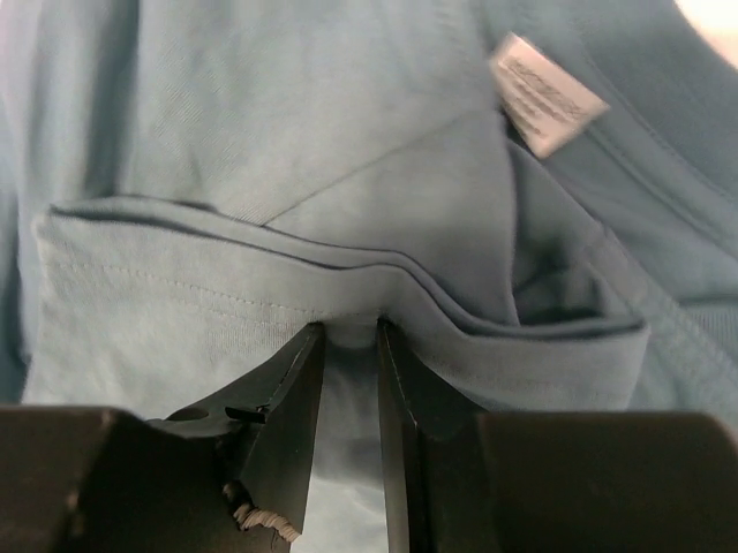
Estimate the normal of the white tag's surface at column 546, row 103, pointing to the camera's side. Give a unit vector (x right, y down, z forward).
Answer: [-0.28, 0.33, -0.90]
